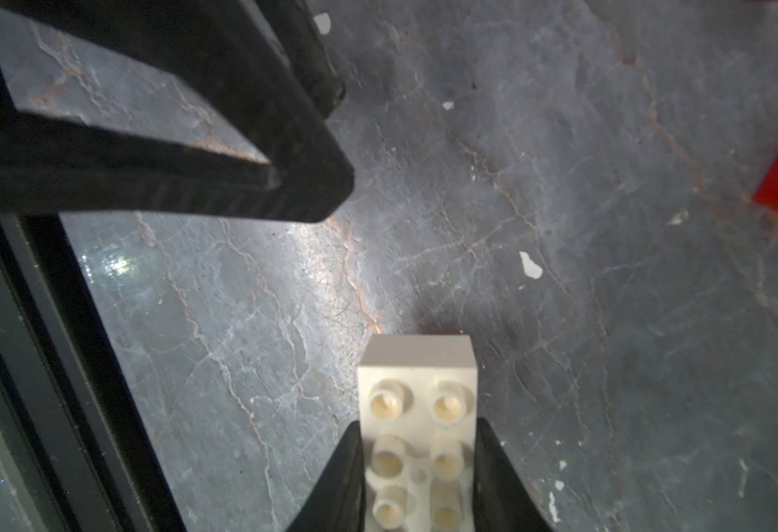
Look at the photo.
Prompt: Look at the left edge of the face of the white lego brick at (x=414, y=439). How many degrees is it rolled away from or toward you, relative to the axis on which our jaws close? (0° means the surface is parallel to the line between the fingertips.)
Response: away by 3 degrees

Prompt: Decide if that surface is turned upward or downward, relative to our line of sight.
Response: down

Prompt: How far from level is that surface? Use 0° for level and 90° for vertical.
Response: 2 degrees

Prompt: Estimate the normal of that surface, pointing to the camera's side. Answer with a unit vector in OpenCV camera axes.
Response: x=-0.16, y=0.12, z=-0.98

